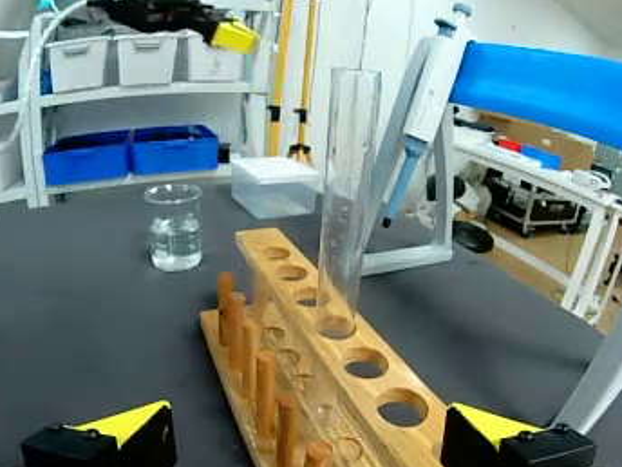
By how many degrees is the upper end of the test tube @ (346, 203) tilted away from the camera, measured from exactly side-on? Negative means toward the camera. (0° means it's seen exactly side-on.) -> -22
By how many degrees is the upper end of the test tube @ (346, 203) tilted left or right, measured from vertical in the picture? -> 6° right
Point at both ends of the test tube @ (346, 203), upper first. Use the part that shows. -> (357, 69) and (331, 337)
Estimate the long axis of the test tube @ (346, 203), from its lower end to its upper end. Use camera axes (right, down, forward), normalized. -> (0.05, -0.91, -0.41)
